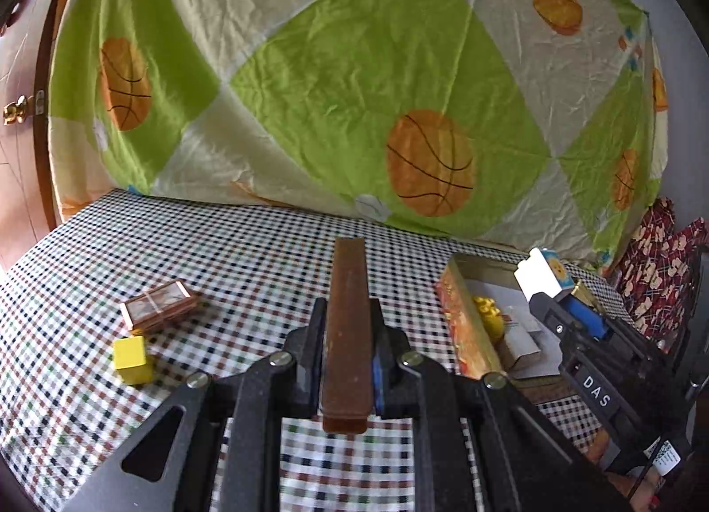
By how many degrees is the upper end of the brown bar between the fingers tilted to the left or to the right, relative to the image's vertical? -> Right by 1°.
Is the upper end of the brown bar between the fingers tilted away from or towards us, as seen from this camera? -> Away.
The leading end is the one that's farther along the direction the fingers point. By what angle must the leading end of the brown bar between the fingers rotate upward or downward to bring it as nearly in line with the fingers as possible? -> Turn it down by 15°.
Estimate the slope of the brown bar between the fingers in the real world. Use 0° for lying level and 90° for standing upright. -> 1°.
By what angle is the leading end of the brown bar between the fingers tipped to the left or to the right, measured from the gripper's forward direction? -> Right by 2°.
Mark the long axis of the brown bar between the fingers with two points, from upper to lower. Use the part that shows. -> (x=350, y=238) and (x=345, y=433)
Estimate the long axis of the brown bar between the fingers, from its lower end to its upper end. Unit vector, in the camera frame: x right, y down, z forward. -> x=0.00, y=-0.56, z=0.83
